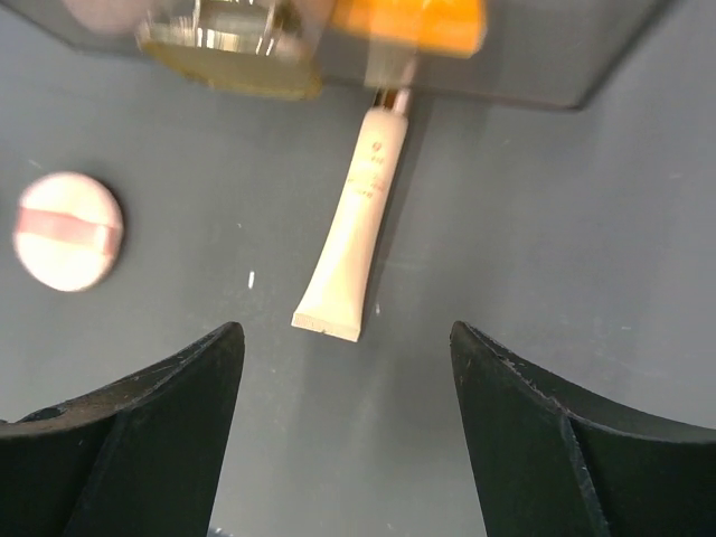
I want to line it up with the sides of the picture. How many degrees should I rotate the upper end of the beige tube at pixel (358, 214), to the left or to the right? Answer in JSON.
{"turn": "left", "degrees": 16}

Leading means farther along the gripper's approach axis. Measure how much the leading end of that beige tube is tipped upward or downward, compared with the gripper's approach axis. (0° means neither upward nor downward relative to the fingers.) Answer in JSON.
{"direction": "up", "degrees": 47}

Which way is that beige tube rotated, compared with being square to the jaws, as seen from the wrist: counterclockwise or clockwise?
CW

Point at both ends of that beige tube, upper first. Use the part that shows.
(396, 86) and (323, 334)

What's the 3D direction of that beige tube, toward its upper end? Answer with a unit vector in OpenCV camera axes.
x=0.28, y=-0.95, z=-0.10

